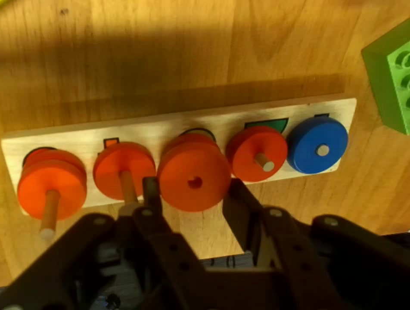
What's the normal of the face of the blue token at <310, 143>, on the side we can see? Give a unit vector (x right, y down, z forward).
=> x=0.30, y=0.45, z=-0.84
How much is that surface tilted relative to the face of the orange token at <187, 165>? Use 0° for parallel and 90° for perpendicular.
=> 12°.
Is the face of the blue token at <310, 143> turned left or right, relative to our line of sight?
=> Right.
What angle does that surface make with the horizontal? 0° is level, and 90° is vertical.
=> 2°.
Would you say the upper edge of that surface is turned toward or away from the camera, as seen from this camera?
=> Toward.
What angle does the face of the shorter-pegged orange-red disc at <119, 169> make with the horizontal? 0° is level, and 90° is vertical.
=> 4°.
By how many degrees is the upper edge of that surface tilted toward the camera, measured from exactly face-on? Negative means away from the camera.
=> 28
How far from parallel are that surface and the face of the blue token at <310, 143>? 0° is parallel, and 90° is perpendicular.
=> 2°.
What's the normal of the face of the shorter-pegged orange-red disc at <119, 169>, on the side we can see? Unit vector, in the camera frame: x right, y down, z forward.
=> x=0.30, y=0.42, z=-0.86
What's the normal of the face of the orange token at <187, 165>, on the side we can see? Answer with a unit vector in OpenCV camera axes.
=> x=0.22, y=0.29, z=-0.93
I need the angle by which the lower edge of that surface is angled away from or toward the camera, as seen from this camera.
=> Away by 19°.
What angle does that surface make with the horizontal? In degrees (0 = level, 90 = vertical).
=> 13°.
